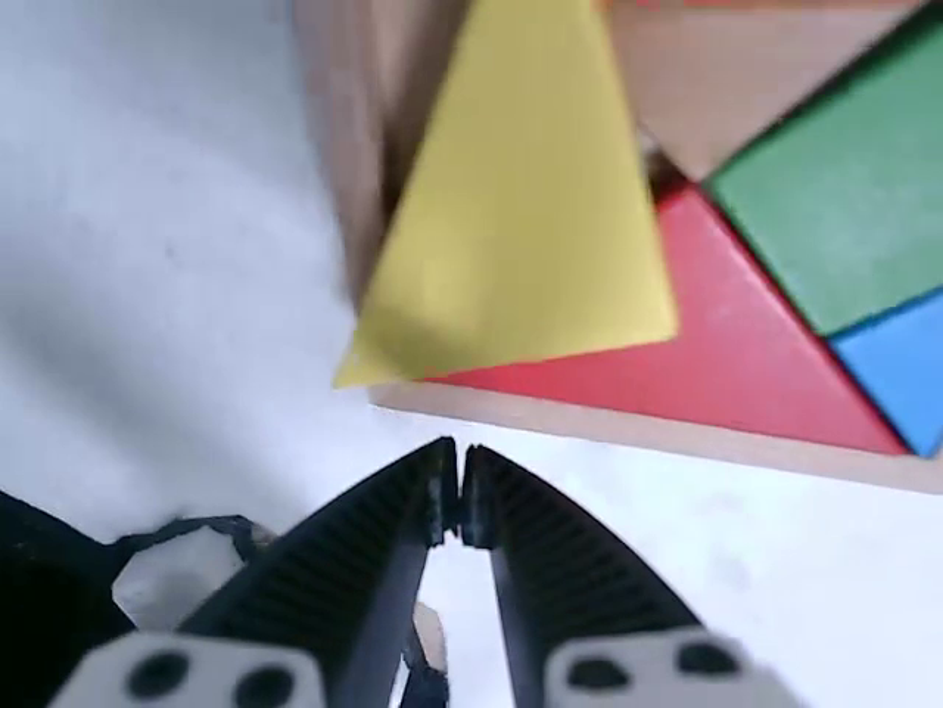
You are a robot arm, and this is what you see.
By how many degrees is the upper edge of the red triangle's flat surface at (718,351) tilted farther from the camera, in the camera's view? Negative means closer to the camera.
-39
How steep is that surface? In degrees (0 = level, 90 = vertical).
0 degrees.
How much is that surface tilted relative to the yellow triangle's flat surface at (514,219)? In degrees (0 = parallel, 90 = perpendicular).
2 degrees.
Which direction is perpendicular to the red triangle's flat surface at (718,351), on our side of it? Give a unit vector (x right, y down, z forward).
x=-0.28, y=0.63, z=-0.72
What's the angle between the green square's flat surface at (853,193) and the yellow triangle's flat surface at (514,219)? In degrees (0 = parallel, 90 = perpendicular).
3 degrees.
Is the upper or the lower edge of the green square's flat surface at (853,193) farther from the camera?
The lower edge.
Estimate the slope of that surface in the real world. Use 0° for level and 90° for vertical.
1 degree.
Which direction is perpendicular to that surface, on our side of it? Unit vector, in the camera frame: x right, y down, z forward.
x=-0.27, y=0.63, z=-0.73
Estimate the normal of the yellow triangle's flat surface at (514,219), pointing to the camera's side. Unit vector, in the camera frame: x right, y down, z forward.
x=-0.31, y=0.61, z=-0.73
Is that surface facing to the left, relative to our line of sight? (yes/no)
Yes.
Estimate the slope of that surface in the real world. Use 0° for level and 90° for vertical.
3 degrees.
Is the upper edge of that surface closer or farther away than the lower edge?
Closer.
